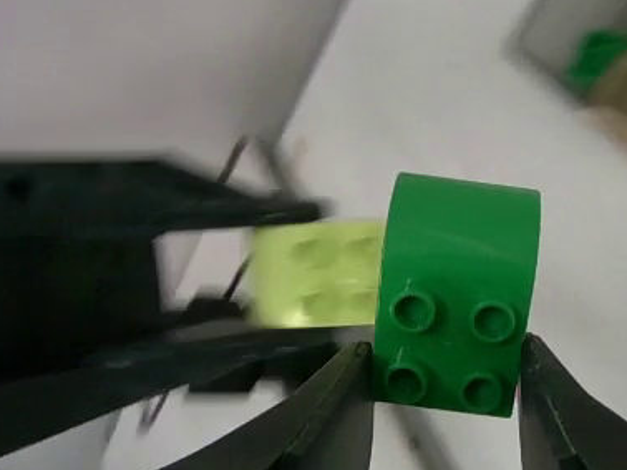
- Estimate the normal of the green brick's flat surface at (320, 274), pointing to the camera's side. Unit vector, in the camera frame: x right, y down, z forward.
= x=-0.21, y=0.13, z=-0.97
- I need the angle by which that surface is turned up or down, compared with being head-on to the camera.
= down by 11°
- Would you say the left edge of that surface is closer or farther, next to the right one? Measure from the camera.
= farther
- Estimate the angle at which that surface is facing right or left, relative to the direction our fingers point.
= right by 2°
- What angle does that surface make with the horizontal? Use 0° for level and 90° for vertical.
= 50°
